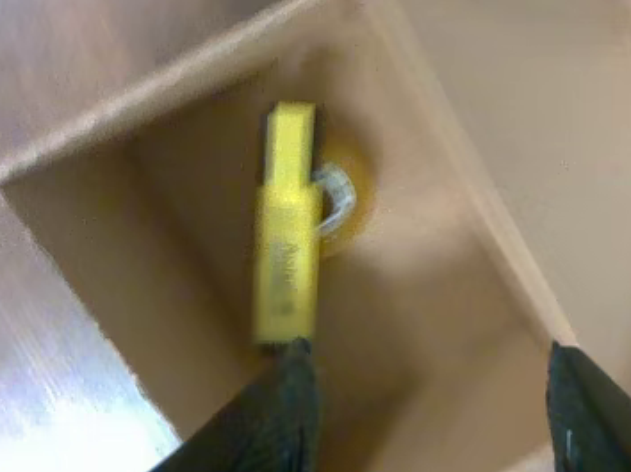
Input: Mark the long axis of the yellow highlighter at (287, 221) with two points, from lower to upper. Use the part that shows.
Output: (284, 344) and (291, 102)
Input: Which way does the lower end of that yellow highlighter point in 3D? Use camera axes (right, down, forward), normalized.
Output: (-0.03, 0.95, 0.30)
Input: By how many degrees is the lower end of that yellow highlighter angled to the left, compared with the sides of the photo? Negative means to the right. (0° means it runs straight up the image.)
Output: 2
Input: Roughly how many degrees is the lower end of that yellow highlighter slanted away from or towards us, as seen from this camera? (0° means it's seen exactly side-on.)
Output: away by 17°
